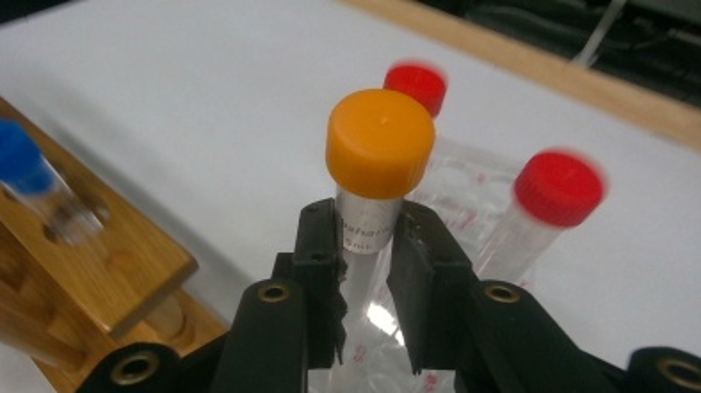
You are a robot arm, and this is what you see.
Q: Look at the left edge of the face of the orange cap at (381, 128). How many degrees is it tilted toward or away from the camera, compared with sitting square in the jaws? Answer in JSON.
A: {"direction": "none", "degrees": 0}
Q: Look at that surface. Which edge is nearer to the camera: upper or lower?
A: lower
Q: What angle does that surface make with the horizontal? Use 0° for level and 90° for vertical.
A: 7 degrees
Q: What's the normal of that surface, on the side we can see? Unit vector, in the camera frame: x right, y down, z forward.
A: x=0.06, y=-0.53, z=-0.84
